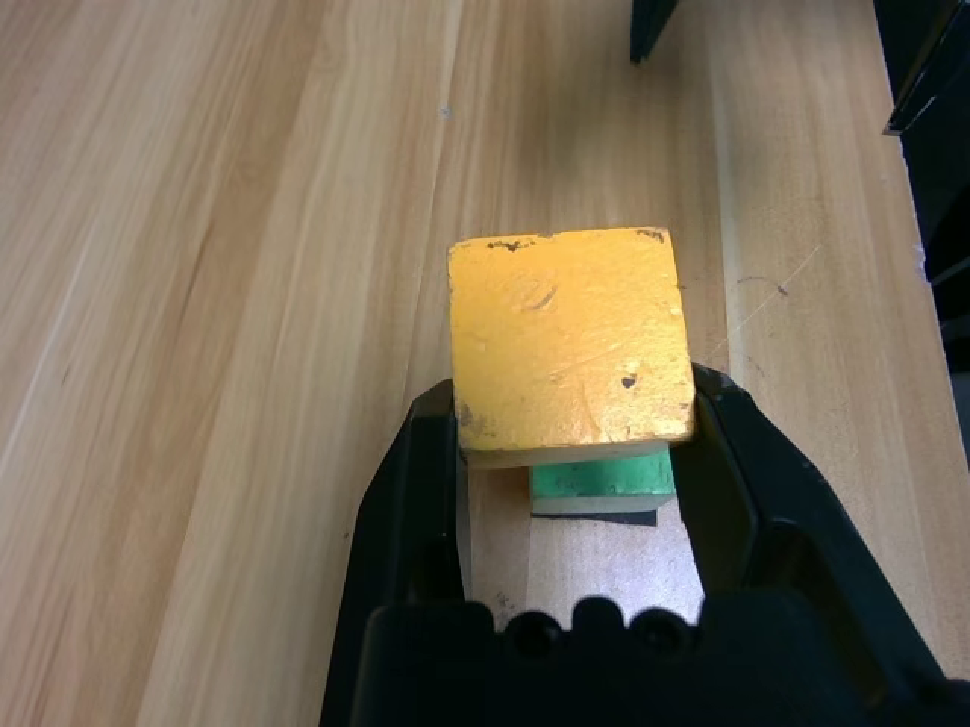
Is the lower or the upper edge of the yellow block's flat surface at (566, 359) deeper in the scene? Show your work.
Normal (right, down, forward): (-0.09, -0.28, -0.96)
Result: upper
